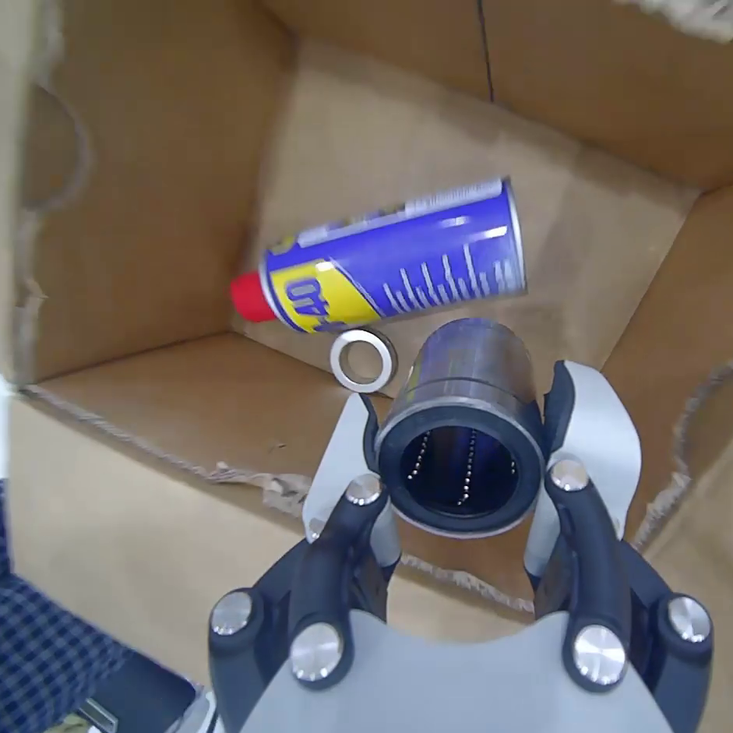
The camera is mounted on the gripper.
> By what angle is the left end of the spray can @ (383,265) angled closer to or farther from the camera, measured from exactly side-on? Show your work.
Ends: left (233,304); right (520,232)
Axis, right to left (right, down, forward): [-0.89, 0.19, 0.42]
Result: 21 deg farther
